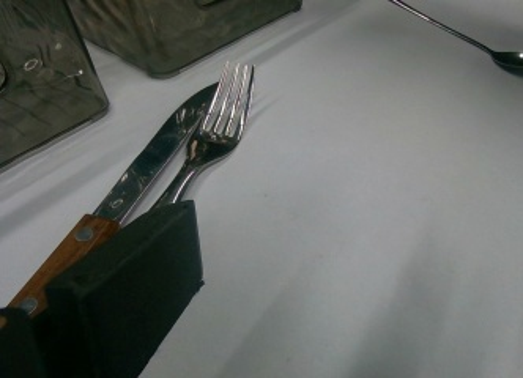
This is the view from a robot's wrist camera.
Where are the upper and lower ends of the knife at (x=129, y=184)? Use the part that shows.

(x=215, y=84) and (x=20, y=312)

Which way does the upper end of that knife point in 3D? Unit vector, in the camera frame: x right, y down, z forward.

(0.31, -0.69, 0.65)

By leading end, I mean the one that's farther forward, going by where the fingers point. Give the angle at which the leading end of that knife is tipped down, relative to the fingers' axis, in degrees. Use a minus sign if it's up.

-27

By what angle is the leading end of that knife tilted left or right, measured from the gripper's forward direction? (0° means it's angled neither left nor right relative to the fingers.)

Right by 11 degrees.

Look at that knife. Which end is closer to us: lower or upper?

Lower.

